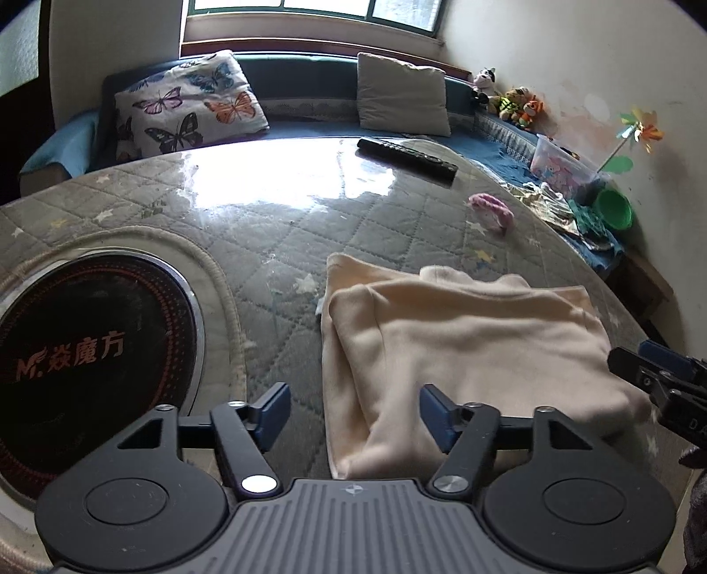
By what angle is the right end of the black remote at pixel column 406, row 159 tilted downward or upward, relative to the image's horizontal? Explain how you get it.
Ends: right column 454, row 177; left column 357, row 143
Result: 19 degrees downward.
